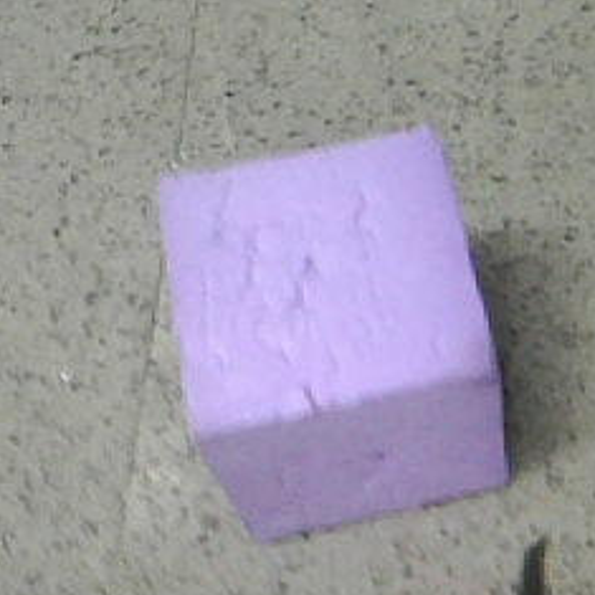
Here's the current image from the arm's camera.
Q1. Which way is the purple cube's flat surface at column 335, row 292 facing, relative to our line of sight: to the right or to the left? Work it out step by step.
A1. Normal (right, down, forward): [-0.16, -0.50, -0.85]
Result: Left.

